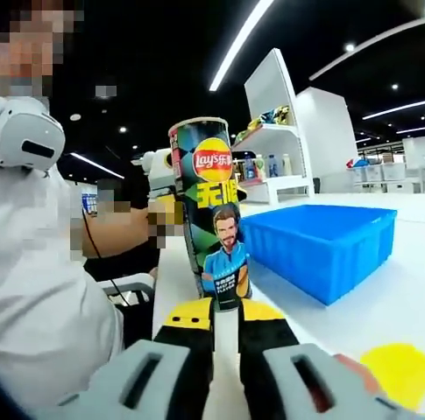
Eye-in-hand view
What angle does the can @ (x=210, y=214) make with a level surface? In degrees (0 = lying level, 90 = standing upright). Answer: 88°
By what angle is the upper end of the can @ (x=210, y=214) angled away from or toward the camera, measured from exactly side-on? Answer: toward the camera by 7°
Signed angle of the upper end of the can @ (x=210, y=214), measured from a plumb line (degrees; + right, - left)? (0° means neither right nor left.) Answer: 0
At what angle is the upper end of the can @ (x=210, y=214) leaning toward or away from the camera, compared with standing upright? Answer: away from the camera by 2°
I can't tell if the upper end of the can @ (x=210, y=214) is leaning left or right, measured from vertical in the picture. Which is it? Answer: left
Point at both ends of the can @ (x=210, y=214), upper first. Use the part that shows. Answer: (x=196, y=118) and (x=229, y=309)
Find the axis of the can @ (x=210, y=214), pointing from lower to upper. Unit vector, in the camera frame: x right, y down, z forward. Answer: [-0.17, -0.98, -0.07]
